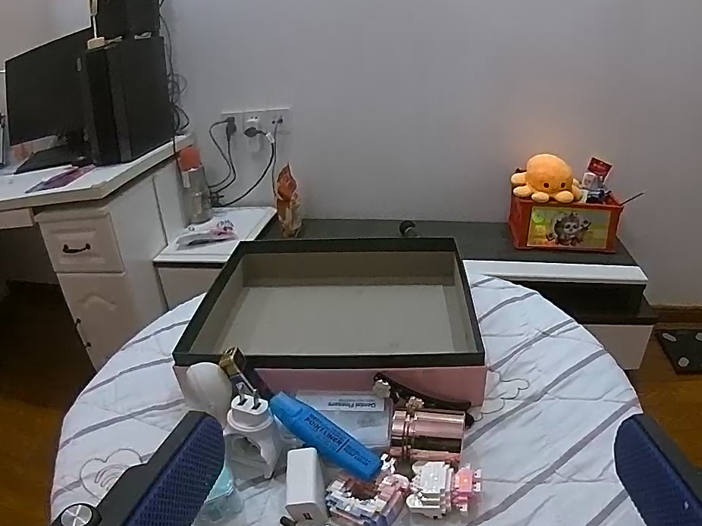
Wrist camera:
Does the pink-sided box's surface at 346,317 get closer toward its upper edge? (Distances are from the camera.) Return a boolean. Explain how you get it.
Normal (right, down, forward): (-0.06, -0.88, -0.47)
Result: false
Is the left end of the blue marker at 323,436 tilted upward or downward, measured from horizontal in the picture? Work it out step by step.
Ends: left 270,396; right 378,474
Result: up
